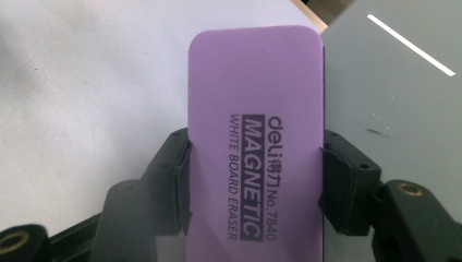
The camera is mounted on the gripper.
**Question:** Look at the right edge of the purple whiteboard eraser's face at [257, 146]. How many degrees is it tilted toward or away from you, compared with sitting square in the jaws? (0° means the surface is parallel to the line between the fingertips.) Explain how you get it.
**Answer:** Normal (right, down, forward): (-0.12, -0.04, -0.99)
Line between the fingertips: (1.00, 0.01, 0.01)
Result: 7 deg toward

